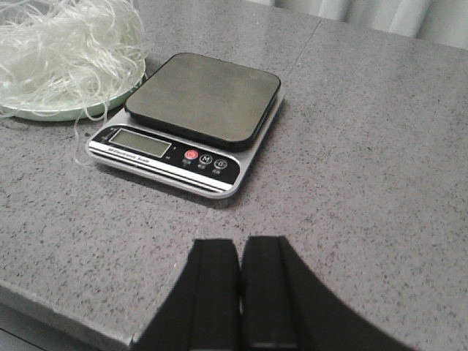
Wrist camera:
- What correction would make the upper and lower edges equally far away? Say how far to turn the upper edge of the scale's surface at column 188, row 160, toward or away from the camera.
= Turn it toward the camera by 41 deg
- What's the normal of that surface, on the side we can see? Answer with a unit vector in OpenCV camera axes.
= x=0.06, y=-0.62, z=-0.78
